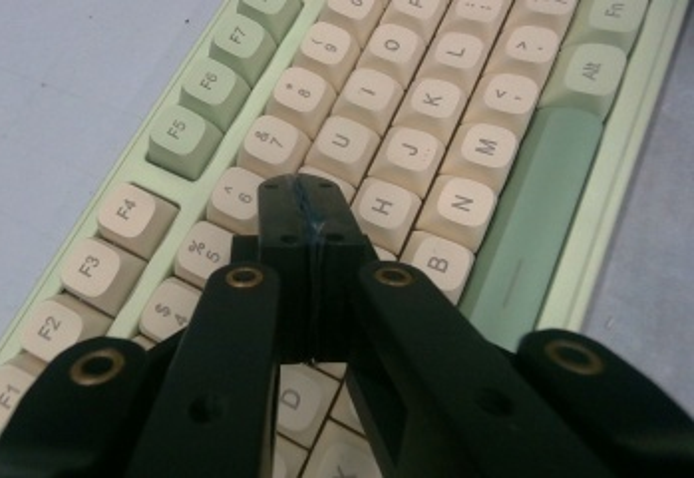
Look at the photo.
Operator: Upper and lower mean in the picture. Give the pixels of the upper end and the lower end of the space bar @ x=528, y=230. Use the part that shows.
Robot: x=574, y=109 and x=486, y=339
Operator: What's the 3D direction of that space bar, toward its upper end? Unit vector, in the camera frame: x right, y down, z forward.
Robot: (0.42, -0.85, 0.32)
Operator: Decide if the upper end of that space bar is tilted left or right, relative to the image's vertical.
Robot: Right.
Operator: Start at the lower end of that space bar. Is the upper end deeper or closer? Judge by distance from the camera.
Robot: Deeper.
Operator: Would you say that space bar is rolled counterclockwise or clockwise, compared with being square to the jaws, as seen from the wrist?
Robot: Clockwise.
